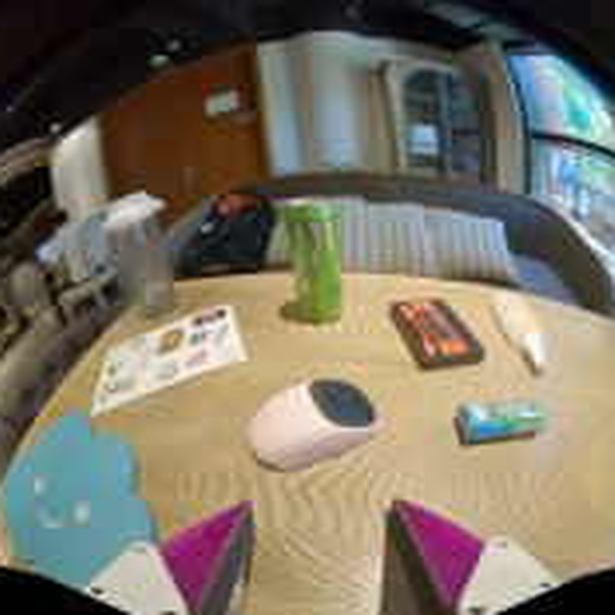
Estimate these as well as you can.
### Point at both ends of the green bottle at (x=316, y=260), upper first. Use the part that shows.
(x=309, y=200) and (x=322, y=321)

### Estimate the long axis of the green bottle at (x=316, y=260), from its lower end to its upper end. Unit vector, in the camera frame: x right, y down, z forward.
x=-0.12, y=-0.86, z=-0.49

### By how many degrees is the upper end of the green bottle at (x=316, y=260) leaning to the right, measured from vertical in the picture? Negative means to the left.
-6

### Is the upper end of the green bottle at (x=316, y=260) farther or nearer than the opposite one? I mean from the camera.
Nearer.

